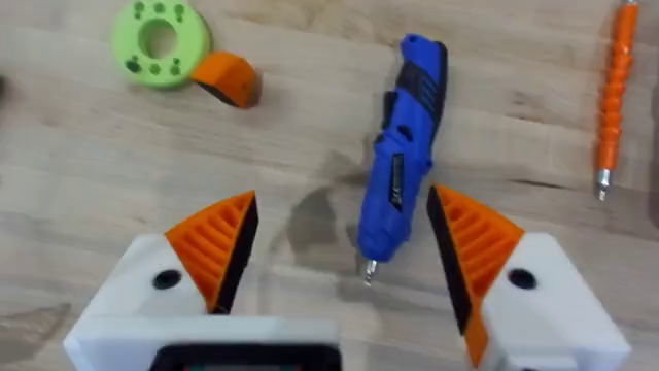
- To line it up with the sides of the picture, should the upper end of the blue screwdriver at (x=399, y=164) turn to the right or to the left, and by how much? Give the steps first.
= Ends: upper (x=433, y=37); lower (x=367, y=284)
Result: Turn it 15° left
